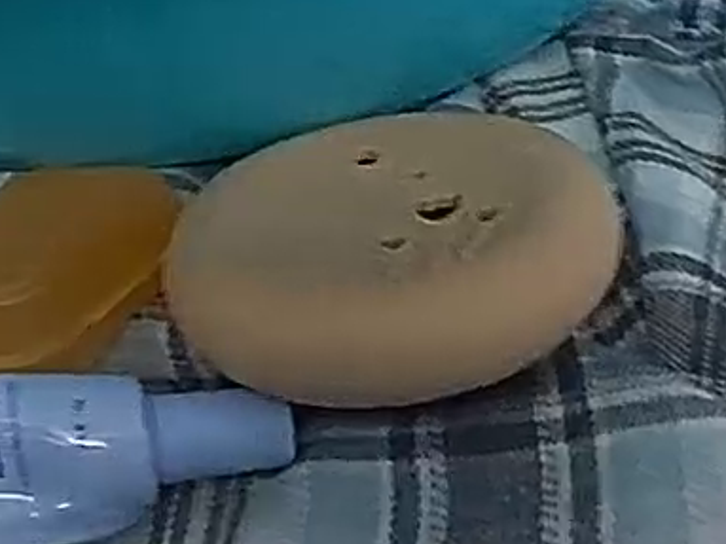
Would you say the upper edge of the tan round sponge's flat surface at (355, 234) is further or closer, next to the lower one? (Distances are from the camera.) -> Further.
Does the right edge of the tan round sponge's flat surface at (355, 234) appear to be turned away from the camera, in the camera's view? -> Nope.
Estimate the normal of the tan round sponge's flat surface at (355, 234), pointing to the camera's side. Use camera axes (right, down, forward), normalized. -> [-0.18, -0.80, -0.57]
